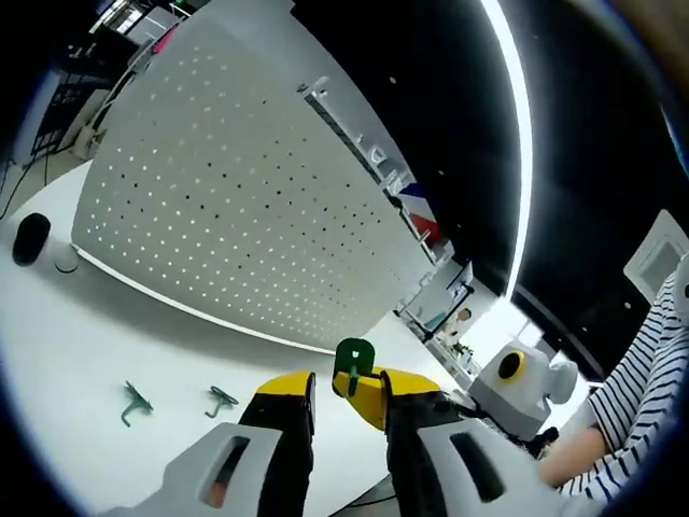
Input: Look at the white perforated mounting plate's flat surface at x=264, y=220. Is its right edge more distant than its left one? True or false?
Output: True.
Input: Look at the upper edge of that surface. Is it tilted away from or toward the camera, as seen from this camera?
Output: Toward.
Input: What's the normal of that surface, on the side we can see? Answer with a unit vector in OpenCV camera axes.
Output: (0.46, 0.53, -0.72)
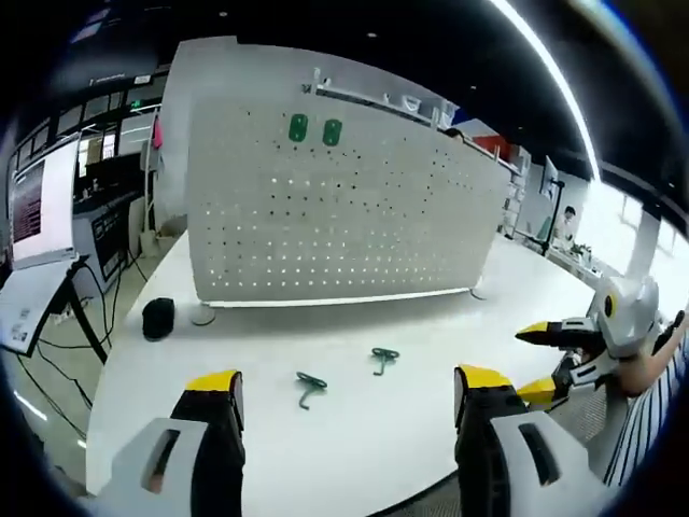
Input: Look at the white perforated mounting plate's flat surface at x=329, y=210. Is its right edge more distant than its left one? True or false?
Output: True.
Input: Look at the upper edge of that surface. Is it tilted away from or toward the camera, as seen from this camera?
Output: Toward.
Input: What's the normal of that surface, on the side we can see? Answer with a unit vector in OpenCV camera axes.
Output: (0.31, 0.43, -0.85)
